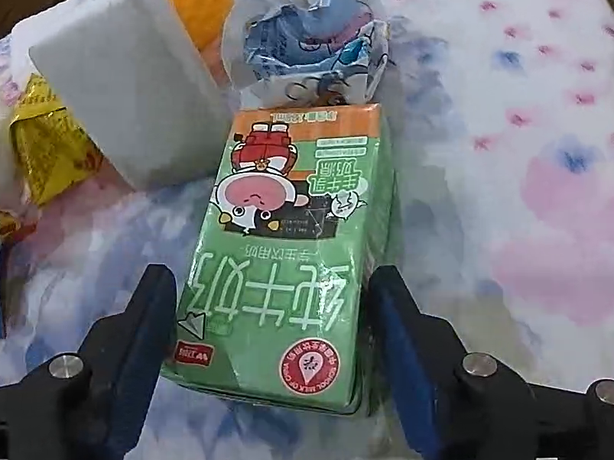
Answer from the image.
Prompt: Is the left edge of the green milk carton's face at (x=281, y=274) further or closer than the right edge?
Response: further

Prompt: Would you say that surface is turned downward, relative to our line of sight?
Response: no

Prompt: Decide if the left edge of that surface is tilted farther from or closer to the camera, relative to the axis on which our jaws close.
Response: farther

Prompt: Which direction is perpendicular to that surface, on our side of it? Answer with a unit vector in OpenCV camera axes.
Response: (-0.28, -0.42, -0.86)

